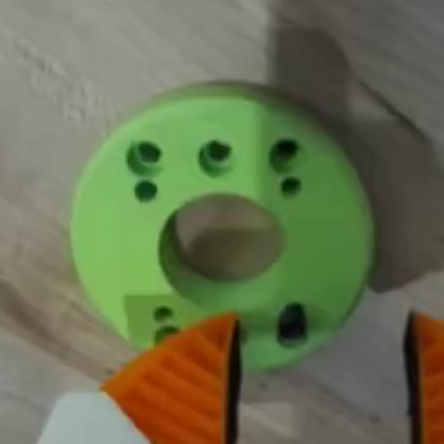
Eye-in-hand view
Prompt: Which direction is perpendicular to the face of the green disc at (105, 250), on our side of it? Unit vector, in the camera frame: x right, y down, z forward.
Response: x=-0.07, y=0.39, z=-0.92

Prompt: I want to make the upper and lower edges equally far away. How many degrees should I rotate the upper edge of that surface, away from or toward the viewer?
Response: Turn it 26 degrees away from the viewer.

